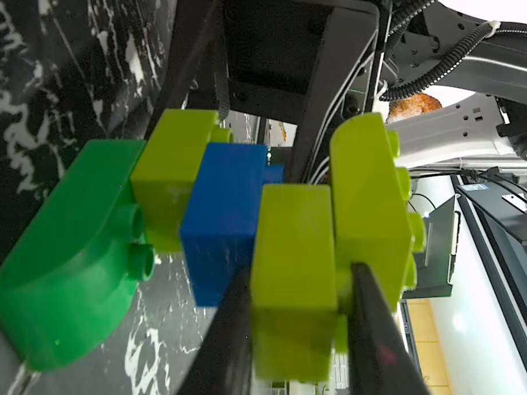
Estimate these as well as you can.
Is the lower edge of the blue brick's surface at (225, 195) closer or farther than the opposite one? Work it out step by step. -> Normal (right, down, forward): [0.00, -0.60, -0.80]
Result: Closer.
